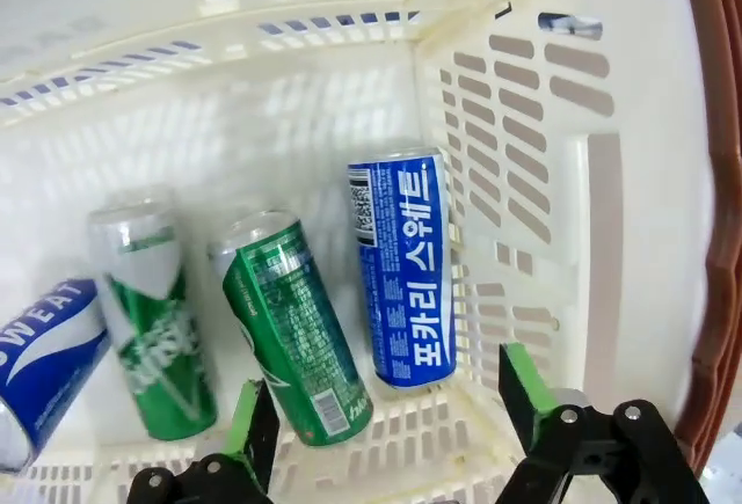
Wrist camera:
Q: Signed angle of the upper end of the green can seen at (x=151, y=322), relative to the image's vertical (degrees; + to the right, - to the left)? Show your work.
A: Ends: upper (x=131, y=203); lower (x=183, y=438)
Result: -13
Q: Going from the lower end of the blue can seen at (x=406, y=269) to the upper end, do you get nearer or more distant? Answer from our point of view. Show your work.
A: Ends: upper (x=388, y=152); lower (x=422, y=386)
Axis, lower to upper (right, down, forward): x=-0.16, y=-0.96, z=-0.24
Result: Nearer
